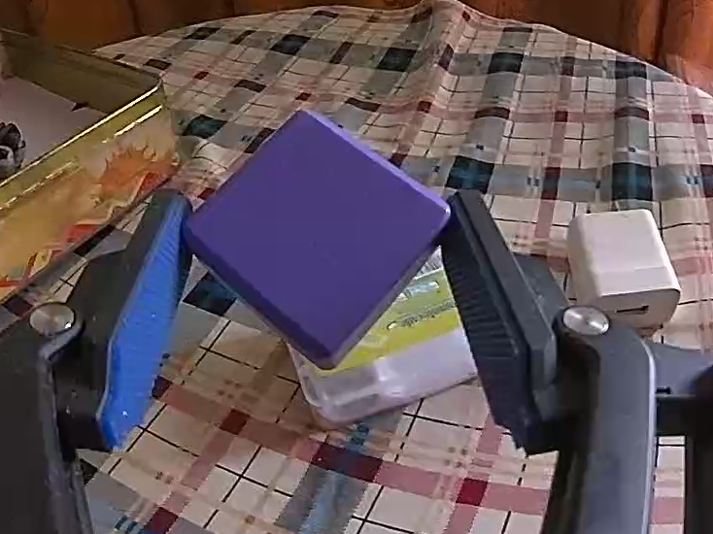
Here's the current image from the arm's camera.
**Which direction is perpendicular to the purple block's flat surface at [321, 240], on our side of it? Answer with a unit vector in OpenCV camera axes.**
[0.01, -0.26, -0.96]

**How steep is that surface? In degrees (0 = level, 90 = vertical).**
29 deg

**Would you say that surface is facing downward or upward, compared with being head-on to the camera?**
Up

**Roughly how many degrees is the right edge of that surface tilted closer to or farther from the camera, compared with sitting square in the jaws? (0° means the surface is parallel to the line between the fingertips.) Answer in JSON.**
{"direction": "closer", "degrees": 3}

